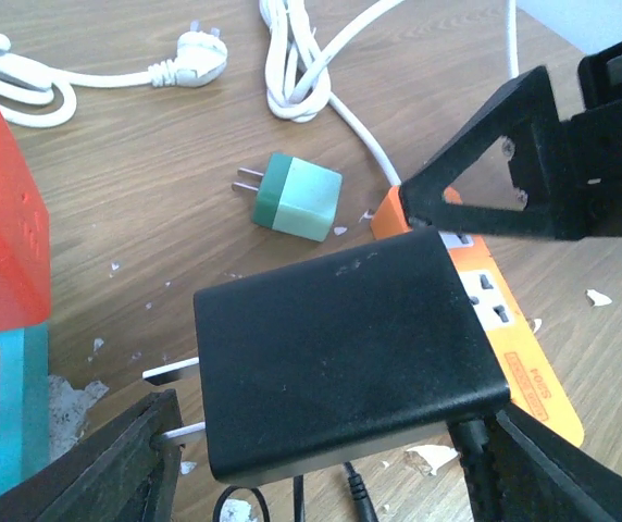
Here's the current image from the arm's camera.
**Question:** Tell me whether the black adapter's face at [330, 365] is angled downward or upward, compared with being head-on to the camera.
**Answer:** Upward.

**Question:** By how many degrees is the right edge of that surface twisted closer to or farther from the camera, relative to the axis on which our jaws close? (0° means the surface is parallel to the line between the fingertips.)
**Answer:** Closer to the camera by 6°.

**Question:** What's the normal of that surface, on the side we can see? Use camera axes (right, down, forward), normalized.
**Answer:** (-0.14, -0.47, -0.87)

